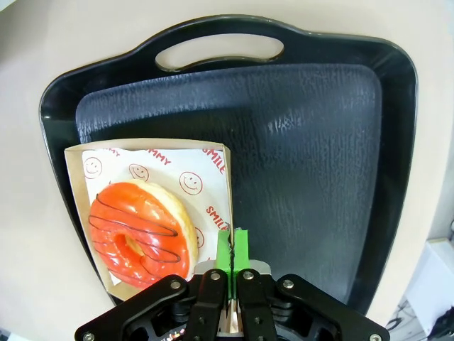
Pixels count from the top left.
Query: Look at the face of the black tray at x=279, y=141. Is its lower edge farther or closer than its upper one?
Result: farther
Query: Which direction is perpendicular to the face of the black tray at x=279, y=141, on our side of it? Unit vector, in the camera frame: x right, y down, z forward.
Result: x=-0.02, y=0.39, z=-0.92
